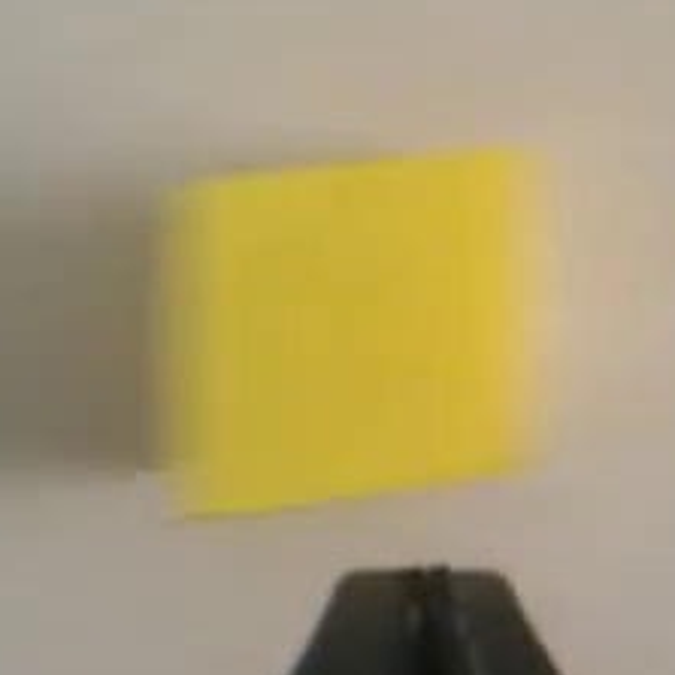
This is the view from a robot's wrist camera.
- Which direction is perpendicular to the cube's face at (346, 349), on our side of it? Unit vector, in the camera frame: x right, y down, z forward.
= (0.00, -0.02, -1.00)
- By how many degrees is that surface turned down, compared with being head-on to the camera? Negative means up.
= -1
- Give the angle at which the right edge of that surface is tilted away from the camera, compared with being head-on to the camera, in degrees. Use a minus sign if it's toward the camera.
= 1
